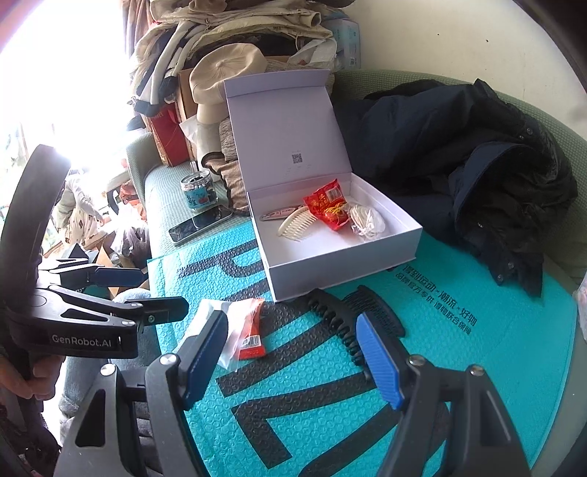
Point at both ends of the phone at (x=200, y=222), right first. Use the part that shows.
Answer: (x=230, y=207) and (x=171, y=238)
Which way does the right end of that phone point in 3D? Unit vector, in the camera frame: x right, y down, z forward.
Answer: [0.74, -0.45, 0.50]
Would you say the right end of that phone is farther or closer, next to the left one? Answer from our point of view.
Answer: Farther.
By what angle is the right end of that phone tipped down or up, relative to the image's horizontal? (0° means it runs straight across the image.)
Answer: 28 deg up.
